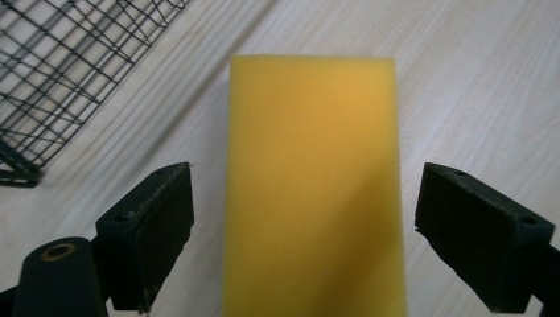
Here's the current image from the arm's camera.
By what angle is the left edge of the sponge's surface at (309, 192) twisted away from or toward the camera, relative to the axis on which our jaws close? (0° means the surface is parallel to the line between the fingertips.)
Toward the camera by 1°.

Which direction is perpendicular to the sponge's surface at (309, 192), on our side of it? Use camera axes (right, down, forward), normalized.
(0.02, -0.14, -0.99)

